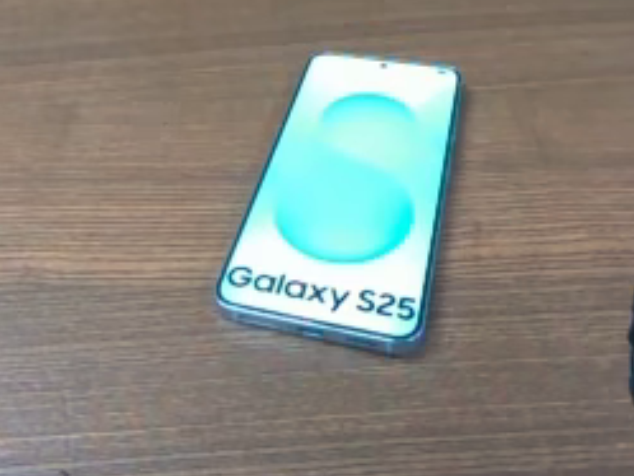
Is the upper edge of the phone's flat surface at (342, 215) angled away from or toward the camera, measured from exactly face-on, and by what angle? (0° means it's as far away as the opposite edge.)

away by 44°

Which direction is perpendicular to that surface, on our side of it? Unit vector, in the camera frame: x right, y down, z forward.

x=-0.01, y=-0.67, z=-0.74

